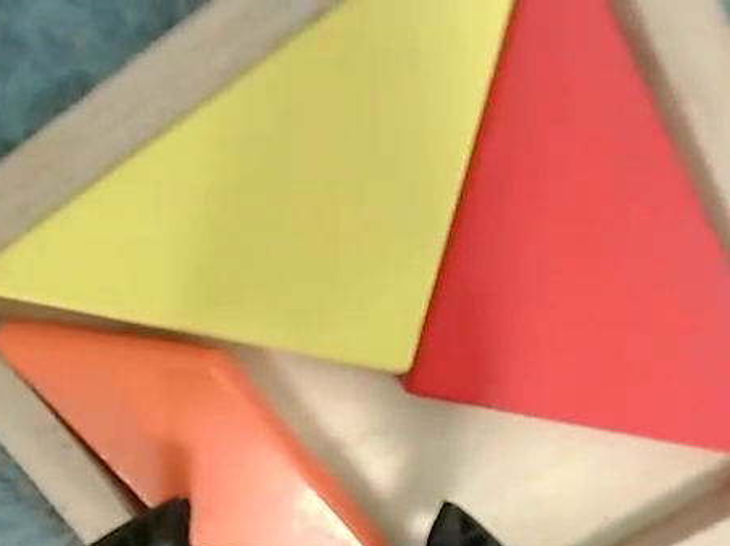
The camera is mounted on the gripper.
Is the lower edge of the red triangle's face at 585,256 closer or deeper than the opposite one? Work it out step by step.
Normal (right, down, forward): x=0.20, y=0.16, z=-0.97
Result: Deeper.
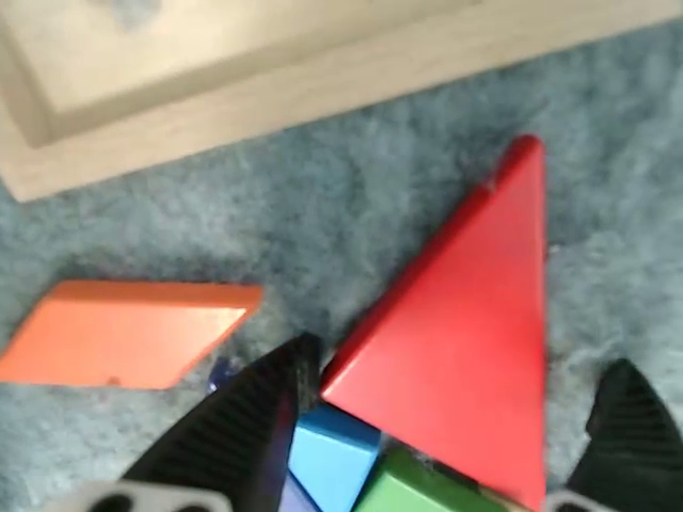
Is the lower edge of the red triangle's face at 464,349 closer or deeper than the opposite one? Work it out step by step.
Normal (right, down, forward): x=-0.08, y=0.44, z=-0.89
Result: Deeper.
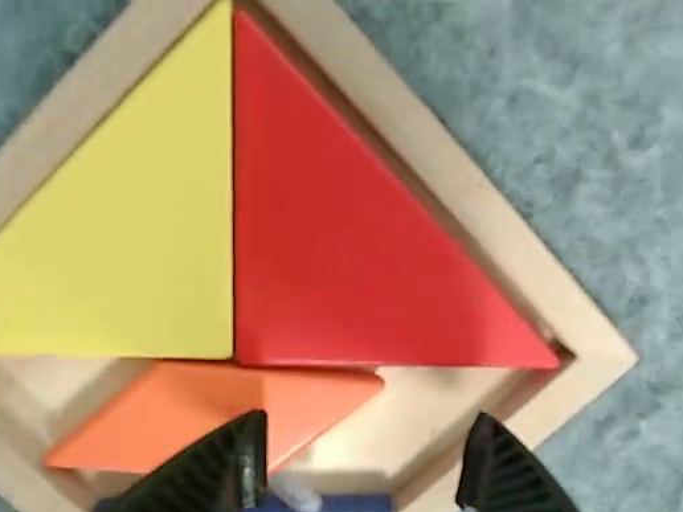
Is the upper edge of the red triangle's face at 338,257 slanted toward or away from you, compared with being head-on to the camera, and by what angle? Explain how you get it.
Normal (right, down, forward): x=0.10, y=0.09, z=-0.99
Result: 6° toward.
